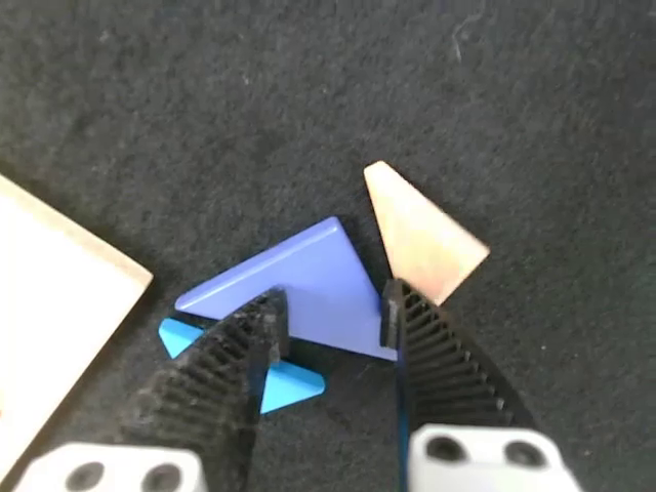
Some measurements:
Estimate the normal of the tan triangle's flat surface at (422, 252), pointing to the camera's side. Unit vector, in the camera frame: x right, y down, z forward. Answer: x=-0.38, y=0.49, z=-0.79
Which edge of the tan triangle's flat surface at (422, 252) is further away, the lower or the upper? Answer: Lower.
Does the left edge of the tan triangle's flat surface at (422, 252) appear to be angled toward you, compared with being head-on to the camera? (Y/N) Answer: N
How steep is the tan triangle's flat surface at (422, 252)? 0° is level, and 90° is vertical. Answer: 32°.
